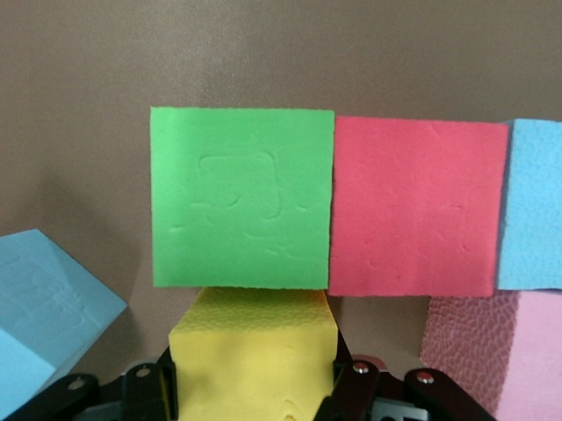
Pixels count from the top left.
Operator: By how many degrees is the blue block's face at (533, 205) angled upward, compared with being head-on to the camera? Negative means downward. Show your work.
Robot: Normal (right, down, forward): x=0.05, y=0.09, z=-0.99
Result: -6
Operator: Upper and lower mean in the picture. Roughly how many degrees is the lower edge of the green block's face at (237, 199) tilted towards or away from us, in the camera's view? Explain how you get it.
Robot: Normal (right, down, forward): x=0.01, y=0.09, z=-1.00
Result: 4 degrees away
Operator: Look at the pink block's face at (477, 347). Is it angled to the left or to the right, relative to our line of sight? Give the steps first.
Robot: Normal (right, down, forward): x=-0.99, y=-0.13, z=-0.07
Result: left
